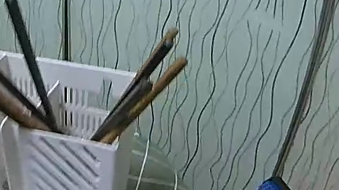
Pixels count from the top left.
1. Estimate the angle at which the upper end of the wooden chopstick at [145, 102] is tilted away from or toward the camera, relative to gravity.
14° toward the camera.
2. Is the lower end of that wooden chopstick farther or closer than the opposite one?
Farther.
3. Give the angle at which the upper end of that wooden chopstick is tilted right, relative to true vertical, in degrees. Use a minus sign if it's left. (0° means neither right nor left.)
27
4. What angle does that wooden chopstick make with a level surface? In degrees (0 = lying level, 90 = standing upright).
60°.
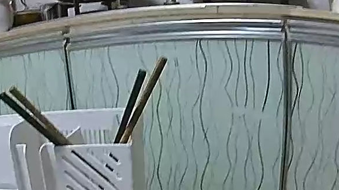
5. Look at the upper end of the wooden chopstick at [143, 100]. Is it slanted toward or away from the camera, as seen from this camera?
Toward the camera.
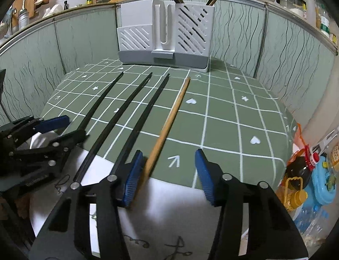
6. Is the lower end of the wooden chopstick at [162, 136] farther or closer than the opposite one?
Closer.
